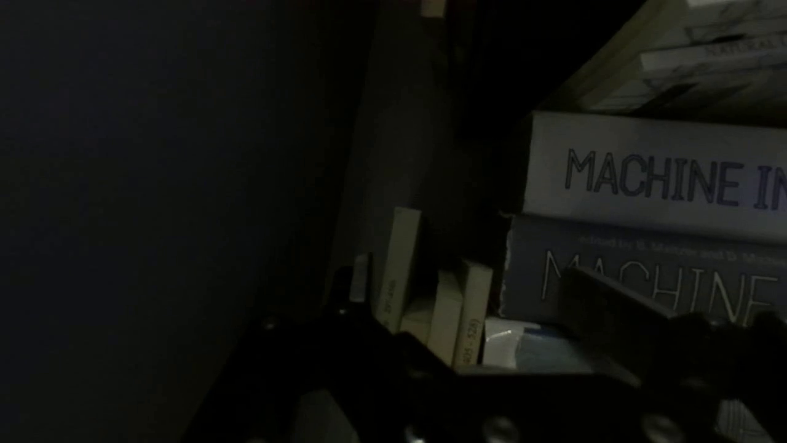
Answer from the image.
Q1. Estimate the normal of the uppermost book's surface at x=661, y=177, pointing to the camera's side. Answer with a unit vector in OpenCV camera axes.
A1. [-0.09, -0.07, -0.99]

